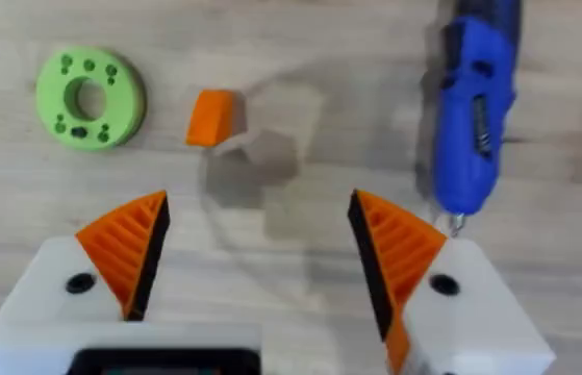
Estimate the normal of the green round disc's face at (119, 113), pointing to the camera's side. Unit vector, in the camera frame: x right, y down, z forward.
x=0.03, y=0.21, z=-0.98

